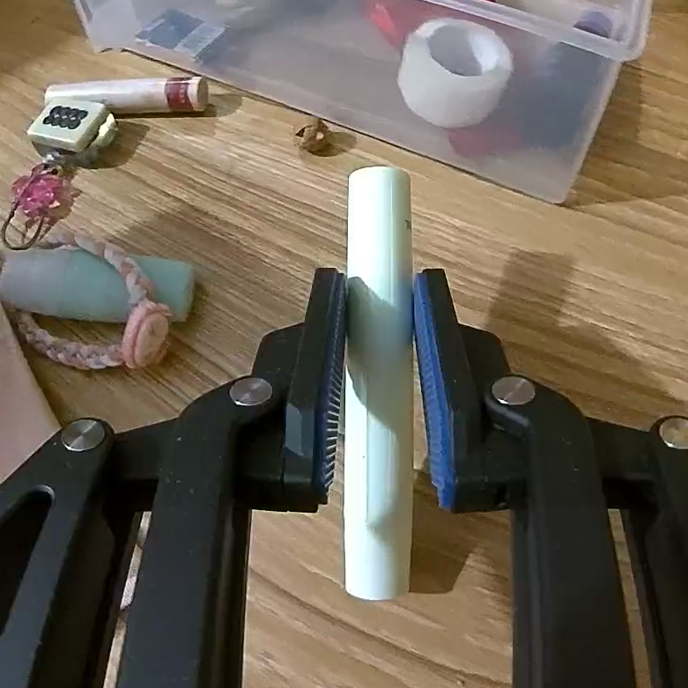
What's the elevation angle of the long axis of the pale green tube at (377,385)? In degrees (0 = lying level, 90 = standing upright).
23 degrees
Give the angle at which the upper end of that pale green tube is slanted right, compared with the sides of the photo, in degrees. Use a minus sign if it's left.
0
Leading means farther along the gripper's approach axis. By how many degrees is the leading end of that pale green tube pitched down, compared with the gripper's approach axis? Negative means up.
-55
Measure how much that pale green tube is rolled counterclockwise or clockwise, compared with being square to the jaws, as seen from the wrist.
0 degrees
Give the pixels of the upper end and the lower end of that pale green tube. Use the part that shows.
(376,166) and (378,600)
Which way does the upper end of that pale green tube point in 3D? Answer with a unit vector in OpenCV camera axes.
[0.01, -1.00, 0.00]
